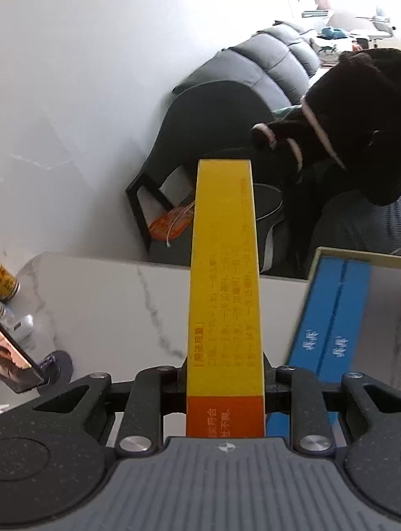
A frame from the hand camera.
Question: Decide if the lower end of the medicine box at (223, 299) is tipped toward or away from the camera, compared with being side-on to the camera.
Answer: toward

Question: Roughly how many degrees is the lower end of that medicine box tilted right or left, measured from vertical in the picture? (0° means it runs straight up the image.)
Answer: right by 1°

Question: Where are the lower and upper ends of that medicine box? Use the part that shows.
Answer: (225, 438) and (222, 159)

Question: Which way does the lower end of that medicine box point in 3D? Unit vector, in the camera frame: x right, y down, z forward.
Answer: (-0.02, 0.91, -0.40)

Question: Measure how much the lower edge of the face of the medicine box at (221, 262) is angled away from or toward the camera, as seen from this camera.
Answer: toward by 25°

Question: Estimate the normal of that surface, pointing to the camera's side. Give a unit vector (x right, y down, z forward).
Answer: (-0.10, -0.42, -0.90)

